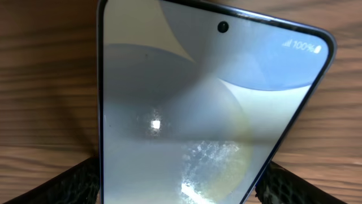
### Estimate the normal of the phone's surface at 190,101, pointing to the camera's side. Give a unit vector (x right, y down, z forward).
x=-0.01, y=0.43, z=-0.90

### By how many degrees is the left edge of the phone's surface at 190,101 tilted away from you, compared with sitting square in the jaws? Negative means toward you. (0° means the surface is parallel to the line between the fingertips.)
0

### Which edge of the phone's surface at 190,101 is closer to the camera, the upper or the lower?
the upper edge

